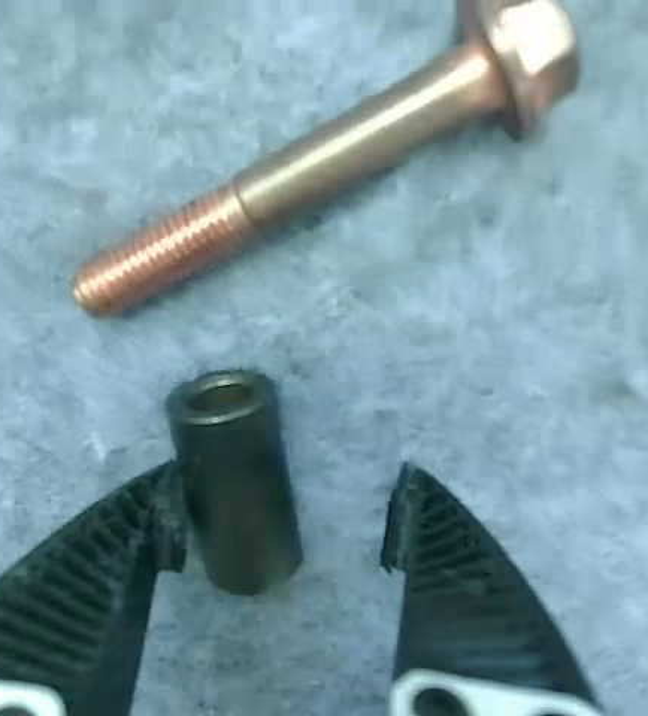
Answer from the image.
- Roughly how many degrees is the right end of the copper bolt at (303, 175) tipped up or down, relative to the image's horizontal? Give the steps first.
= Ends: right (572, 24); left (77, 302)
Result: 29 degrees up
